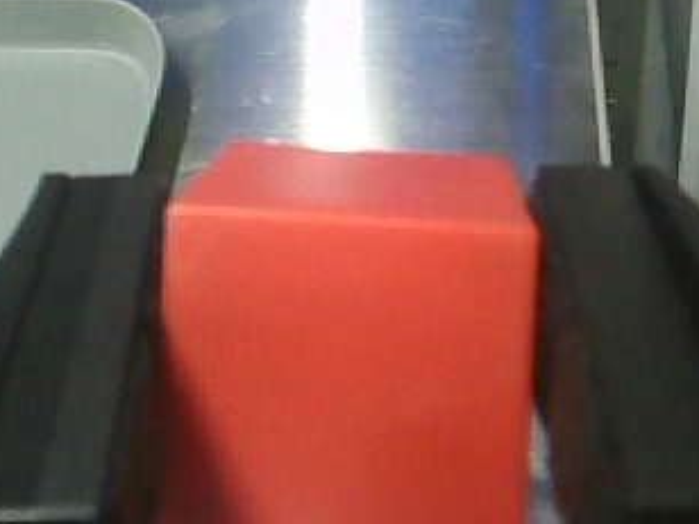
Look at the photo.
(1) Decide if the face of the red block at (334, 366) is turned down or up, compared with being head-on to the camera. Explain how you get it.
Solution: Normal (right, down, forward): x=0.00, y=0.38, z=-0.93
Result: Down
